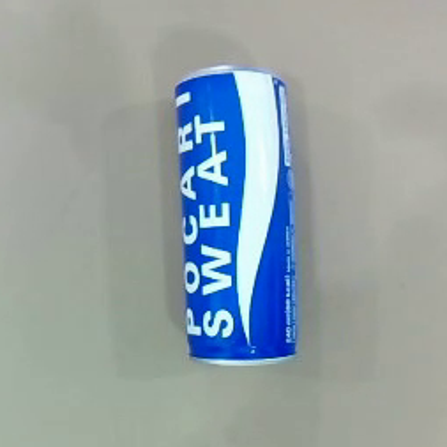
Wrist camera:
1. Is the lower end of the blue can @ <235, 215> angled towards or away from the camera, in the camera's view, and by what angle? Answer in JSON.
{"direction": "towards", "degrees": 6}
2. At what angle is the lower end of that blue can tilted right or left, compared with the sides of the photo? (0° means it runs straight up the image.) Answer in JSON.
{"direction": "right", "degrees": 4}
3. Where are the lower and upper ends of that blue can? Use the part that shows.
<242, 364> and <222, 67>
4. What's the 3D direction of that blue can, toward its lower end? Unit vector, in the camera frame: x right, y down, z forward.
[0.05, 0.99, -0.09]
